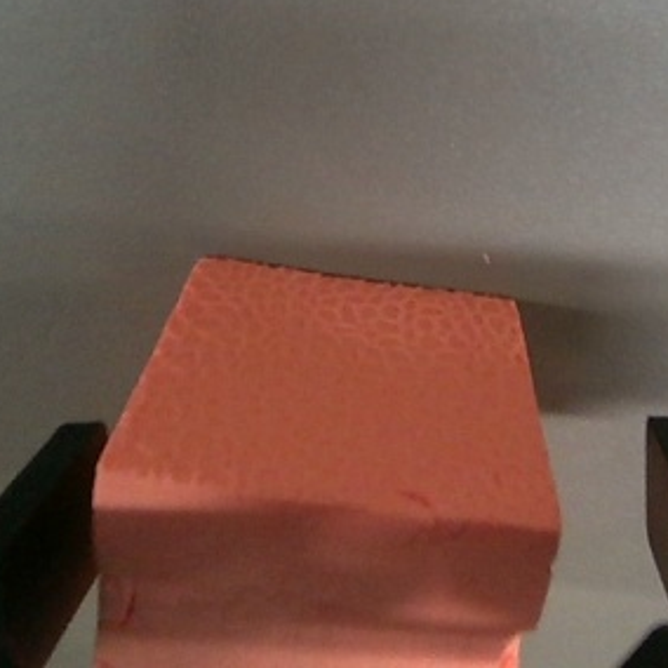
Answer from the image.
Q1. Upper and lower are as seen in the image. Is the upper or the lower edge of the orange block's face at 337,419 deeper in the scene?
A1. the upper edge

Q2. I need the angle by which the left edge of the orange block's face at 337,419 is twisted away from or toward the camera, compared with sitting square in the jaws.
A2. toward the camera by 9 degrees

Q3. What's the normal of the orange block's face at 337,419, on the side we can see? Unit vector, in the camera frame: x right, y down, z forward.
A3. x=0.09, y=-0.80, z=-0.59

